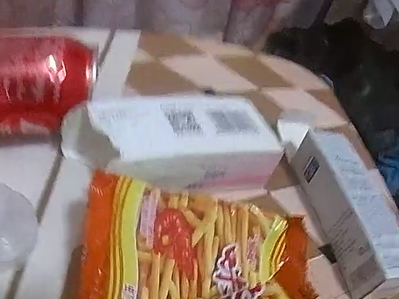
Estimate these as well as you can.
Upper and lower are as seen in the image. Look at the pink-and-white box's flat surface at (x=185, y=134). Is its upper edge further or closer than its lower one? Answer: further
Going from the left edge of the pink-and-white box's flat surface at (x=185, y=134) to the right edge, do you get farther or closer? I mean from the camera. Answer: farther
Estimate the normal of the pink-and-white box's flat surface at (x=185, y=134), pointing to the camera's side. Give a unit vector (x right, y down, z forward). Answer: (0.34, -0.59, -0.73)
